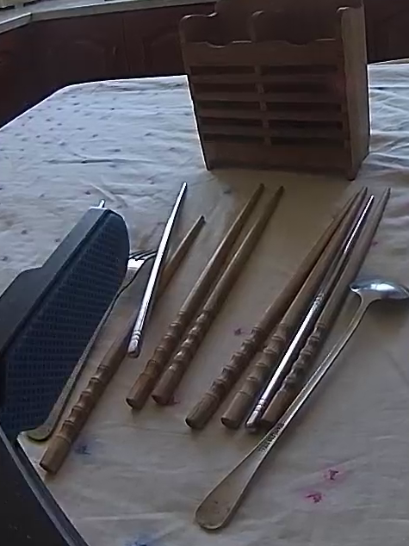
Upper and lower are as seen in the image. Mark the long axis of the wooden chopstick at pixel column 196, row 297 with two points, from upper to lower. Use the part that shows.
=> column 262, row 185 and column 131, row 407
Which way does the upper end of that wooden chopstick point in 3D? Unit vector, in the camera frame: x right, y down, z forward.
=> [0.36, -0.60, 0.72]
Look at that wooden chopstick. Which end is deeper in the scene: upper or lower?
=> the upper end
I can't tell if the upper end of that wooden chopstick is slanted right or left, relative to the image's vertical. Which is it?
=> right
